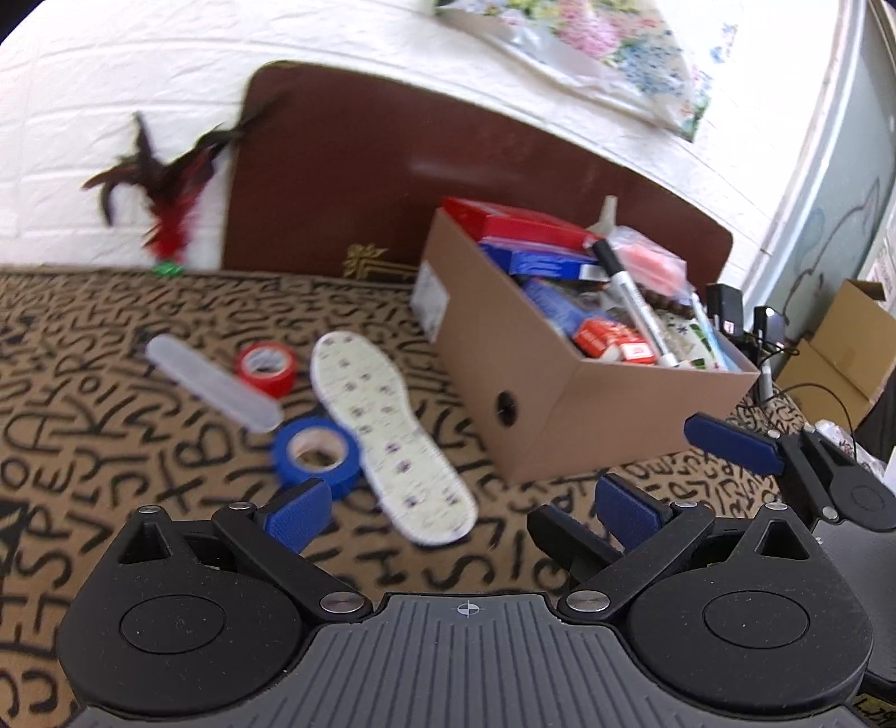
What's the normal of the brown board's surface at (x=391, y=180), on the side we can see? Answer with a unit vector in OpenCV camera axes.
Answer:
x=0.30, y=0.57, z=-0.76
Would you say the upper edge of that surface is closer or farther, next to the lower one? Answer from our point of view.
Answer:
closer
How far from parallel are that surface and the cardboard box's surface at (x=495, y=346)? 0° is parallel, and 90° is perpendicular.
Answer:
86°
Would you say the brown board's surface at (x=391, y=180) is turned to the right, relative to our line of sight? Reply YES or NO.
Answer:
YES
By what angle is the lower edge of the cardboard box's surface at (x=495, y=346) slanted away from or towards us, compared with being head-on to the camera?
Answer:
towards by 3°
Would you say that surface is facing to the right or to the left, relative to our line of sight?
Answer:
left
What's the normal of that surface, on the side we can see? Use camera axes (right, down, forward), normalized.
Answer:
x=-0.90, y=-0.01, z=-0.44
